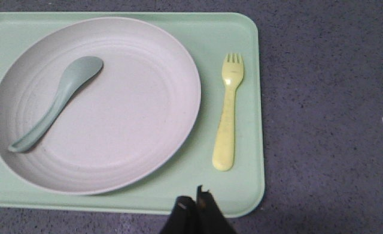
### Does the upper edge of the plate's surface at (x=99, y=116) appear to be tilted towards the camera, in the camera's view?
No.

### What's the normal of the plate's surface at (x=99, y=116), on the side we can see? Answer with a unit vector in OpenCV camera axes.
(-0.01, -0.49, -0.87)

